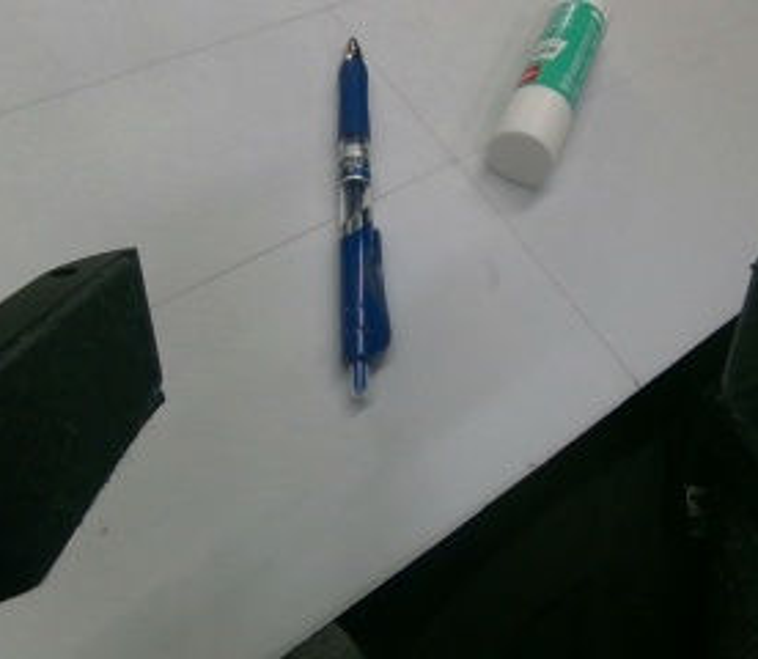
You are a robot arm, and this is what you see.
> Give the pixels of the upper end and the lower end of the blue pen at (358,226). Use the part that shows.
(348,39) and (368,396)
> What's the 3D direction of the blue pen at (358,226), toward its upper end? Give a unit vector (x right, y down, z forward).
(-0.06, -0.92, 0.39)
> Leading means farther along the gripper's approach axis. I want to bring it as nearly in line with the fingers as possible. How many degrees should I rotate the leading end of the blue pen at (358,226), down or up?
turn it down by 50 degrees
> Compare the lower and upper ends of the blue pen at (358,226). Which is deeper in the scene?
the upper end
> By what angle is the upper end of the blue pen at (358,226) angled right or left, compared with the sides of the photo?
left by 3 degrees
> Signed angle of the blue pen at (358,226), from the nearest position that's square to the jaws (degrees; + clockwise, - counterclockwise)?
-6
